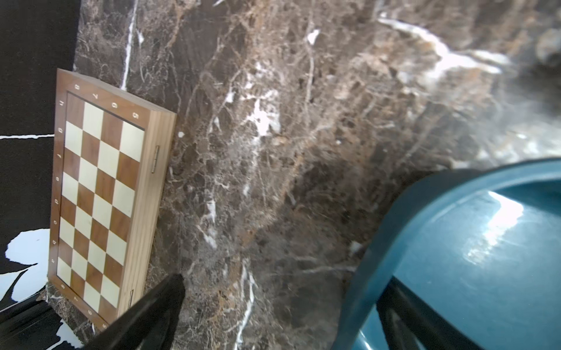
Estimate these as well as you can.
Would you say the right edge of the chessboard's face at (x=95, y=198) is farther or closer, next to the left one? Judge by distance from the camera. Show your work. Normal (right, down, forward): (-0.31, 0.15, -0.94)
Result: Closer
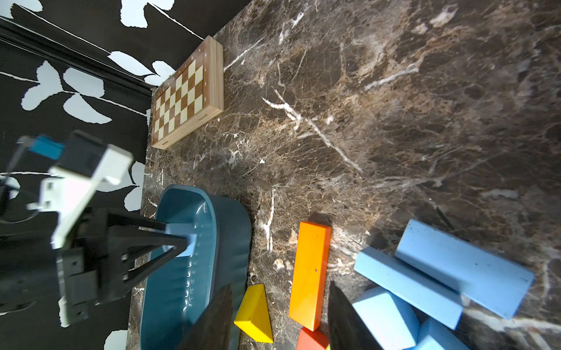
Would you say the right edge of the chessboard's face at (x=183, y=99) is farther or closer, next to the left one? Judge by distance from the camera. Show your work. Normal (right, down, forward): (-0.62, -0.13, -0.78)
Result: Closer
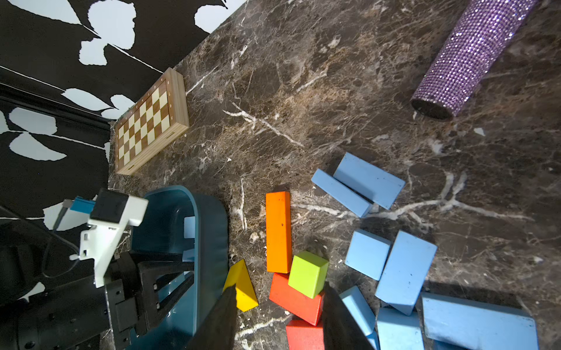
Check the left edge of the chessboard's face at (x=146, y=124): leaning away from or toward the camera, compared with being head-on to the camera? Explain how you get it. Normal (right, down, forward): (-0.50, -0.14, -0.86)
Result: Away
